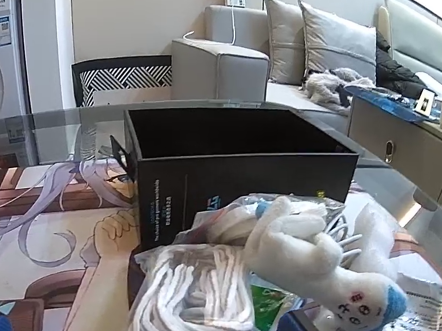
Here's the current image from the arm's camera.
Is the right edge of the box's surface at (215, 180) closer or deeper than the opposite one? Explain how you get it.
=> Normal (right, down, forward): (0.34, 0.41, -0.85)
Result: Deeper.
